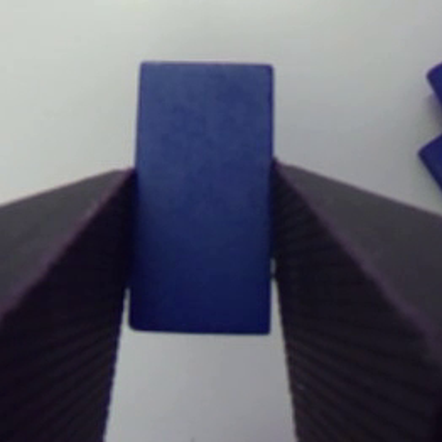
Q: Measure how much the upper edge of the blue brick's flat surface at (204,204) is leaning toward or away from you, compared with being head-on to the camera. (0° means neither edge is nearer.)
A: away from me by 7°
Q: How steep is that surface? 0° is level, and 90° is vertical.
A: 4°
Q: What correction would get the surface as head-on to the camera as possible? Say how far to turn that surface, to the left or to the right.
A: 0°
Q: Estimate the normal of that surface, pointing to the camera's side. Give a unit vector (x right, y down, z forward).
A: [0.02, -0.11, -0.99]
